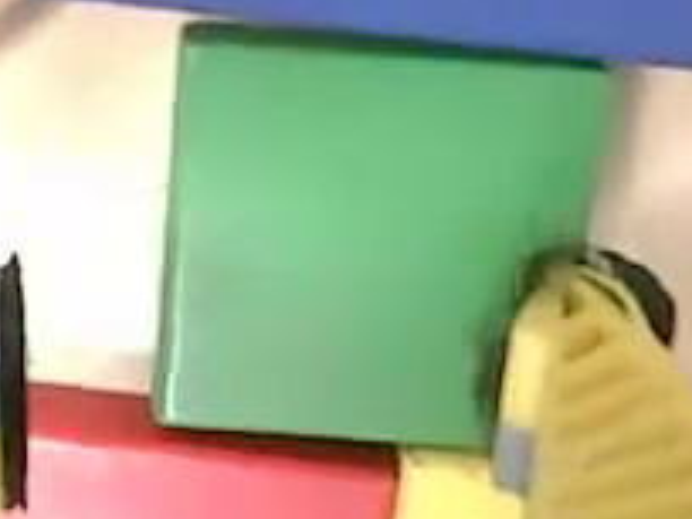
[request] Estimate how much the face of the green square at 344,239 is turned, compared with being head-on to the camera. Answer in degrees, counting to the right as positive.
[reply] 7
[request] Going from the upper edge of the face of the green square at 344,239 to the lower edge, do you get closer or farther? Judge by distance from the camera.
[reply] farther
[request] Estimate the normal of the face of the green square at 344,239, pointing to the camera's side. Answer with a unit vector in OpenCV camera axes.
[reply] (0.11, 0.42, -0.90)
